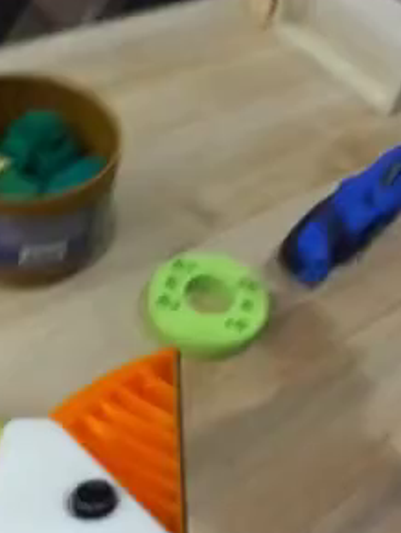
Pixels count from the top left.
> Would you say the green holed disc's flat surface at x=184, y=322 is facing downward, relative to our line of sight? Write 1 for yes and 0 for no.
0
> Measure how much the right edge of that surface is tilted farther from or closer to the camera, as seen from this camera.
10° farther from the camera
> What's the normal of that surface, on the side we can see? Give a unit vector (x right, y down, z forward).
x=0.15, y=-0.66, z=-0.74
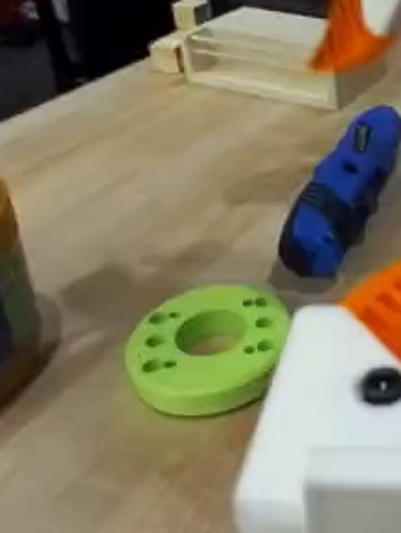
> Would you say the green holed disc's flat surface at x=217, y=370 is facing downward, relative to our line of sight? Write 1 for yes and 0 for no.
0
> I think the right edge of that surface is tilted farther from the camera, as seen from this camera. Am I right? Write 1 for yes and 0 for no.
0
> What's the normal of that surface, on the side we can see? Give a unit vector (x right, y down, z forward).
x=-0.18, y=-0.79, z=-0.58
